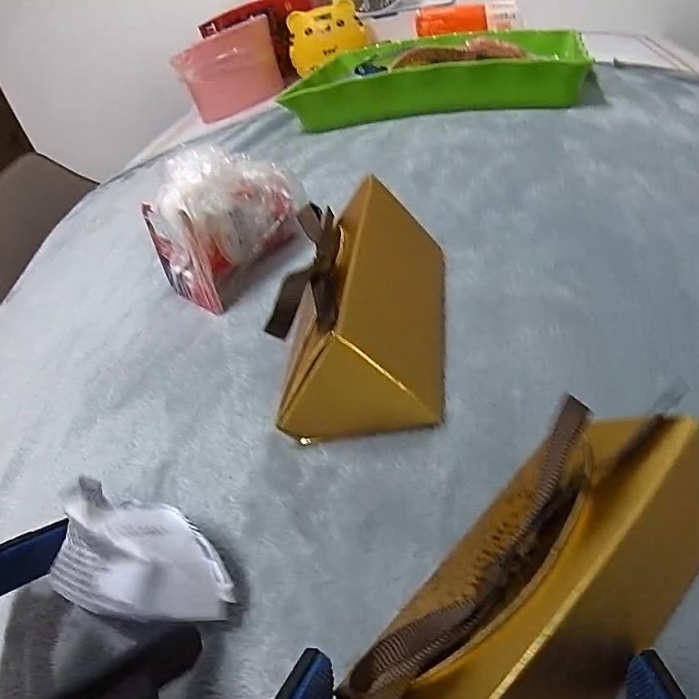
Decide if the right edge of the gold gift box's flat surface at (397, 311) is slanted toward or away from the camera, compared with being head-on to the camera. Away from the camera.
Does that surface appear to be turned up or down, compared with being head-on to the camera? Up.
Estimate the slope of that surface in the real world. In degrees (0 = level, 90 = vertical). 63°.
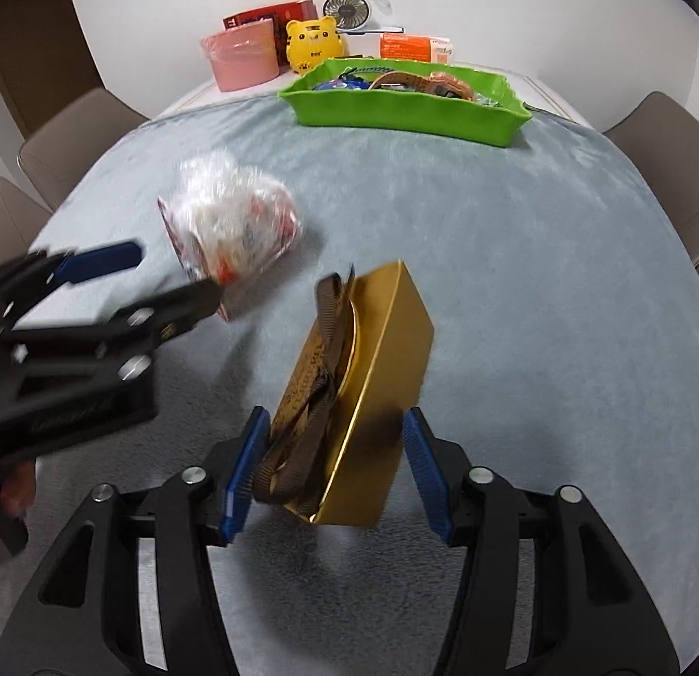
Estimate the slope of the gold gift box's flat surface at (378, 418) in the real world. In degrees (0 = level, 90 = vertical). 66°.
